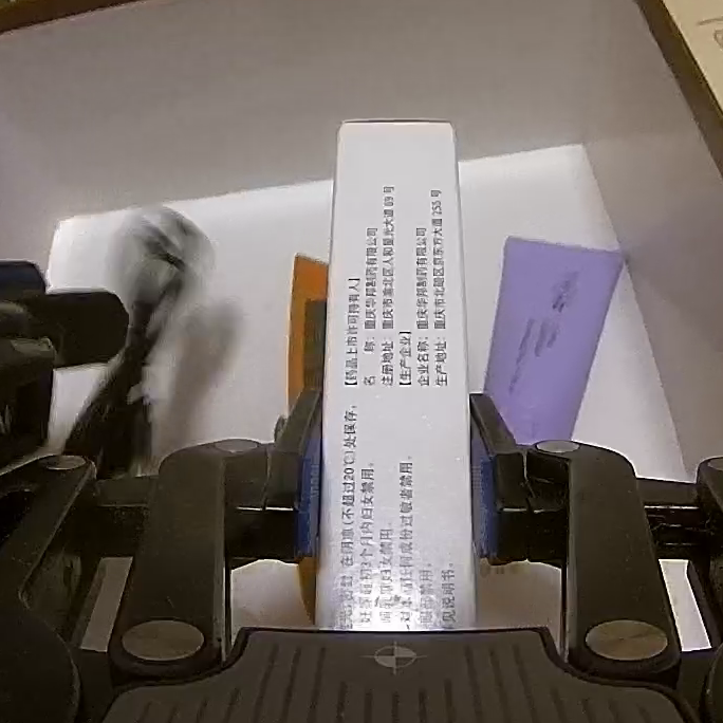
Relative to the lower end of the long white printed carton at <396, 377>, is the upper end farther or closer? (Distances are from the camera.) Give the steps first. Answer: Ends: upper <399, 120>; lower <393, 631>
Axis, lower to upper (right, down, forward): [0.03, -0.92, 0.39]
Result: farther
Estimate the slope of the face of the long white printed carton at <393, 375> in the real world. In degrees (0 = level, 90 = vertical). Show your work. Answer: Normal (right, down, forward): [-0.02, -0.39, -0.92]
Up: [-0.14, -0.44, -0.89]
Result: 8 degrees
